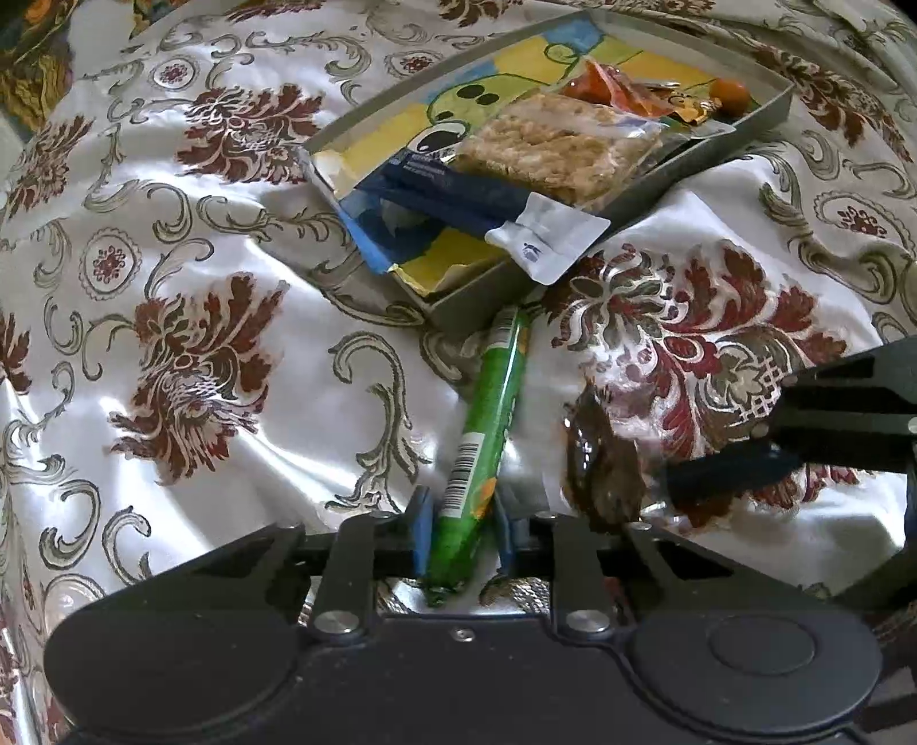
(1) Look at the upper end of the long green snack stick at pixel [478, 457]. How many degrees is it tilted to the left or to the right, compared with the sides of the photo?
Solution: right by 15°
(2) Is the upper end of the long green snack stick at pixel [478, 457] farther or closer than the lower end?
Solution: farther
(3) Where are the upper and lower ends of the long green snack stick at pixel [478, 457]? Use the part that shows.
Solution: [517, 307] and [437, 606]
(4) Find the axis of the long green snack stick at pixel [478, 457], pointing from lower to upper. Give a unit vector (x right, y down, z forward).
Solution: (0.25, -0.76, 0.60)
